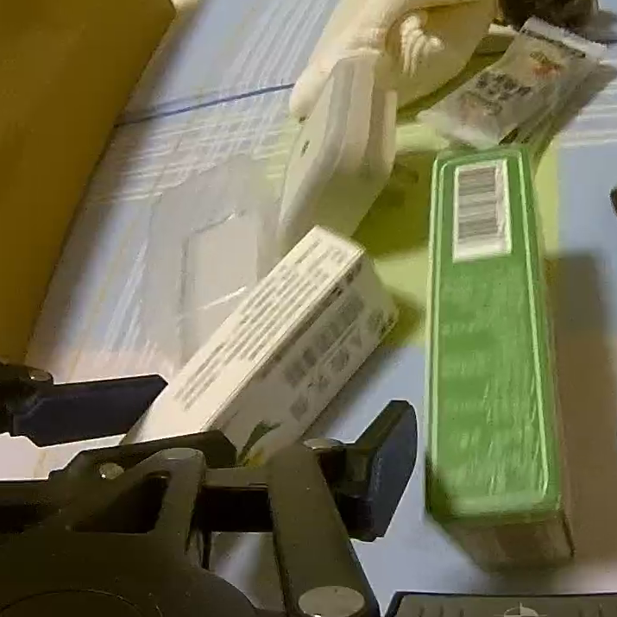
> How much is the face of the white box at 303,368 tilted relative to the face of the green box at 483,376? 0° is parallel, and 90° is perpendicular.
85°
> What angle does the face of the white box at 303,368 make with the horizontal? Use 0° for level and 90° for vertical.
84°
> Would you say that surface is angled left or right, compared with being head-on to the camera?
Right
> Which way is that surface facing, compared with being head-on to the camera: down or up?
Down
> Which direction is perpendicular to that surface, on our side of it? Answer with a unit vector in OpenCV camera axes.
(0.60, 0.35, -0.72)
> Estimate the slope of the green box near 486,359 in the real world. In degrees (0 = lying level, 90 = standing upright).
2°
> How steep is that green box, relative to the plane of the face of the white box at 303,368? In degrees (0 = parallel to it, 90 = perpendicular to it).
38°
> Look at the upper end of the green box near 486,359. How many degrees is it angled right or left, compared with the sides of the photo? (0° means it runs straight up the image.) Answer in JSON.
{"direction": "left", "degrees": 3}
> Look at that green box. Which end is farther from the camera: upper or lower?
The upper end
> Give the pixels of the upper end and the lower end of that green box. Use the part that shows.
477,149 and 499,568
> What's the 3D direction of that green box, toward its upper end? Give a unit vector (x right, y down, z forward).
(0.12, -0.82, 0.56)
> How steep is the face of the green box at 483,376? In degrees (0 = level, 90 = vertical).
1°
